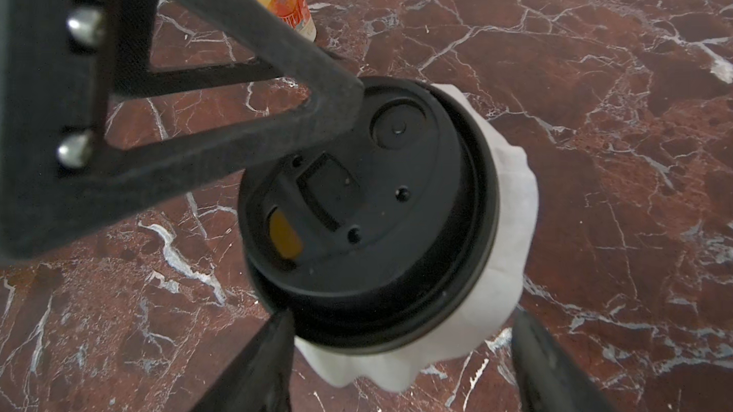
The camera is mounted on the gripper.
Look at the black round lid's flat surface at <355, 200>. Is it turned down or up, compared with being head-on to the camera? up
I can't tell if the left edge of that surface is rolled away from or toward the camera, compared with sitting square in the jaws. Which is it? away
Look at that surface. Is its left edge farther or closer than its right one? farther
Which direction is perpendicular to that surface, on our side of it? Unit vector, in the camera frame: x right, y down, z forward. (-0.36, -0.35, -0.87)
